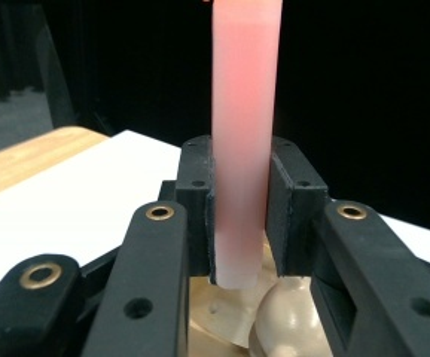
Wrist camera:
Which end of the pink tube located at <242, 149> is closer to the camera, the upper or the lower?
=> Upper.
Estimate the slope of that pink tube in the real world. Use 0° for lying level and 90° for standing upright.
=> 77°.
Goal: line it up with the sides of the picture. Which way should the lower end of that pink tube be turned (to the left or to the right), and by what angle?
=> Turn it right by 3°.
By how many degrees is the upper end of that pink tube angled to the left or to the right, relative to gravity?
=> Left by 8°.
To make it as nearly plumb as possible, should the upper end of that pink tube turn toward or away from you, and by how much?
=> Turn it toward me by 11°.
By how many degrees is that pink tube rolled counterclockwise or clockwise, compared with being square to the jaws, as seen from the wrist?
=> CW by 1°.
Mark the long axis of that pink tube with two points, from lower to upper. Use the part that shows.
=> <235, 288> and <251, 0>
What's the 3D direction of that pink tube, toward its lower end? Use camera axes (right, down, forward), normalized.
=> [-0.03, 0.95, 0.32]
